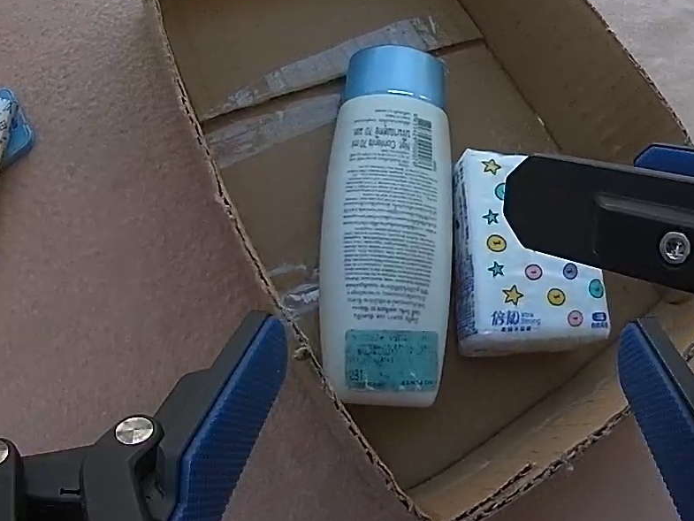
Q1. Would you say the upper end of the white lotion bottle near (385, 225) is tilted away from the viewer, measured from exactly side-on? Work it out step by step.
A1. Ends: upper (398, 45); lower (377, 405)
Axis, lower to upper (right, down, forward): [0.08, -0.94, 0.32]
Result: yes

